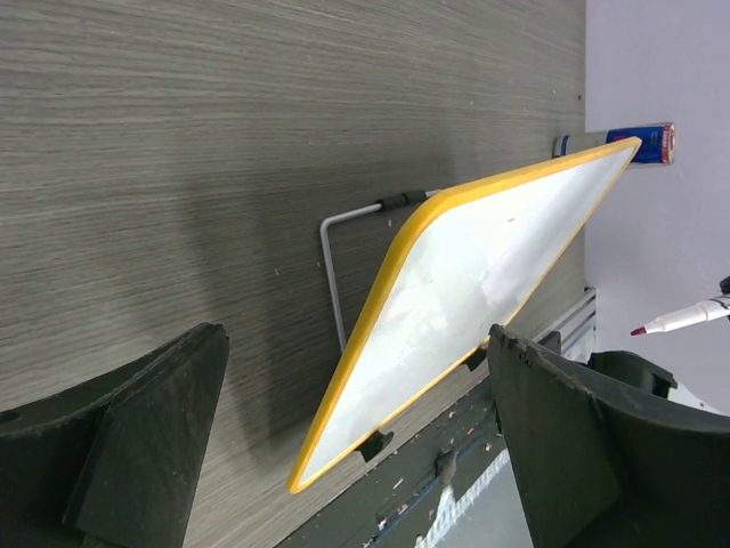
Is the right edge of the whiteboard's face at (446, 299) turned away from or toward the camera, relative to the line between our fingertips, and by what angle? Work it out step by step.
Normal (right, down, forward): [0.68, 0.61, -0.40]
Line between the fingertips: [1.00, 0.00, 0.01]
Result: 42° away

